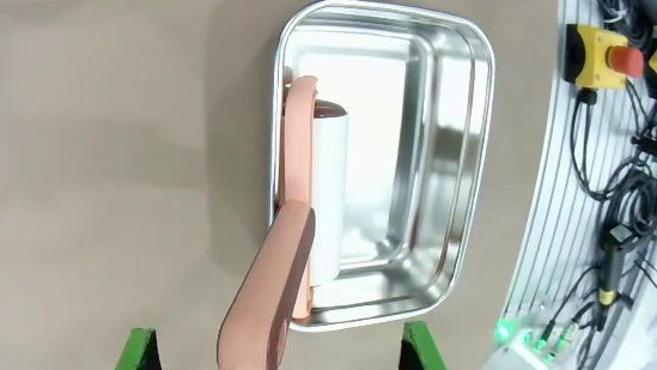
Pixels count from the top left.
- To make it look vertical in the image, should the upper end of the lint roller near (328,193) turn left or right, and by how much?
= Turn it left by 2°.
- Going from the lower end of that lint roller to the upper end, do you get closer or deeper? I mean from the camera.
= Closer.
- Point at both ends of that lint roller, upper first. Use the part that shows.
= (331,100) and (324,286)
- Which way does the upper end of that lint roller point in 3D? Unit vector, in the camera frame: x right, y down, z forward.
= (0.03, -0.94, -0.33)
